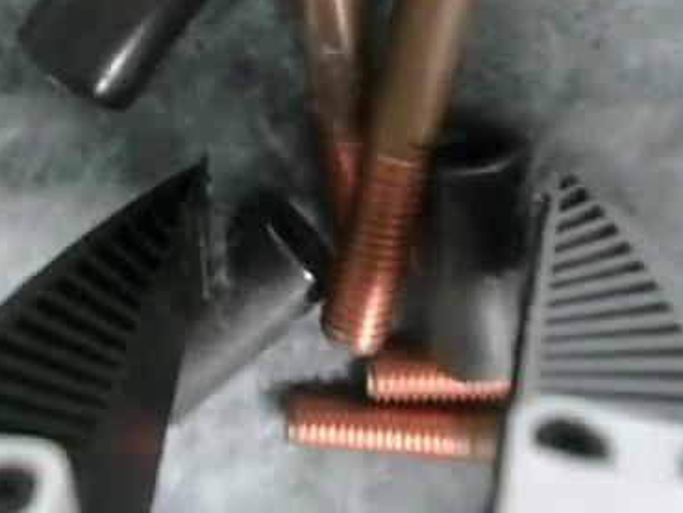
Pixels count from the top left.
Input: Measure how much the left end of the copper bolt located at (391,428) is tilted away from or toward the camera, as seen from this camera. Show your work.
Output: Ends: left (286,421); right (501,436)
Axis, right to left (right, down, forward): (-1.00, -0.04, -0.01)
Result: 4 degrees toward
